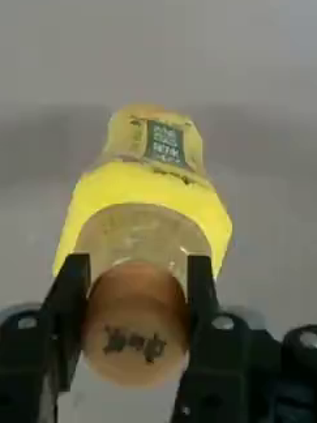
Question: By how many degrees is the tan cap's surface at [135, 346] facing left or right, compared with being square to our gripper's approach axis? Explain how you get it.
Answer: Normal (right, down, forward): (-0.03, 0.26, -0.97)
Fingers: (0.03, -0.31, 0.95)
Result: 0°

